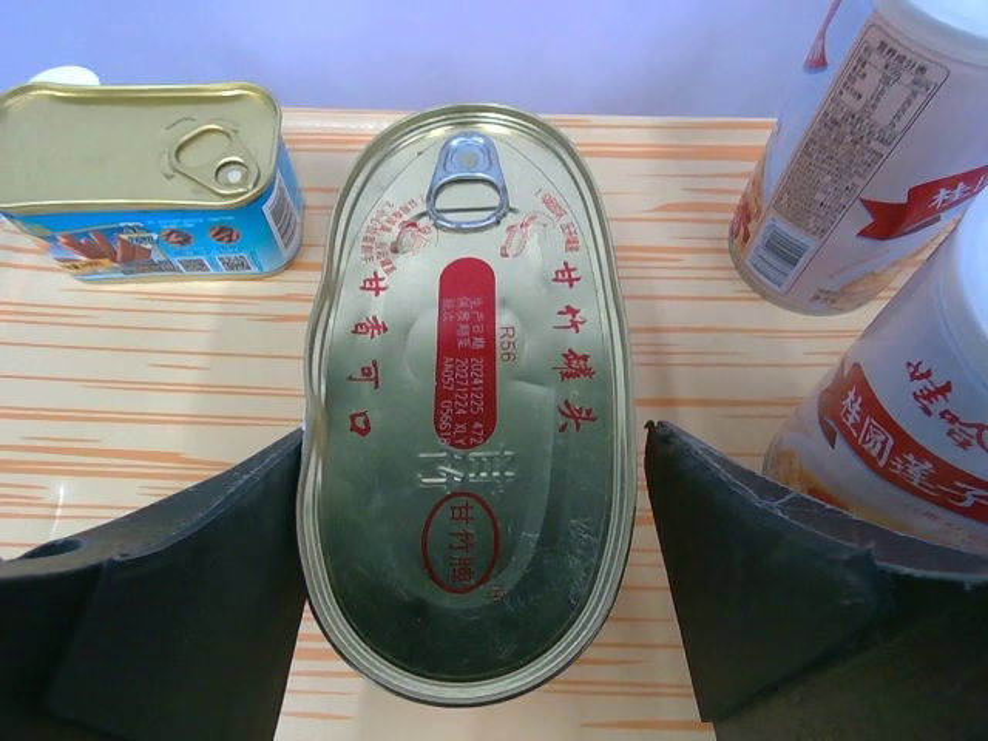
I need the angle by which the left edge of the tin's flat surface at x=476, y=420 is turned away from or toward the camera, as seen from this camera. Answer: 4 deg away
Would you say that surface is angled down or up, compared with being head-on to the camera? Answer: up
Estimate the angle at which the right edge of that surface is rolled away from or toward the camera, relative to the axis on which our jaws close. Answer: 3 deg toward
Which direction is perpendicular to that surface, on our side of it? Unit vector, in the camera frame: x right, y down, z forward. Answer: (-0.04, -0.29, -0.96)
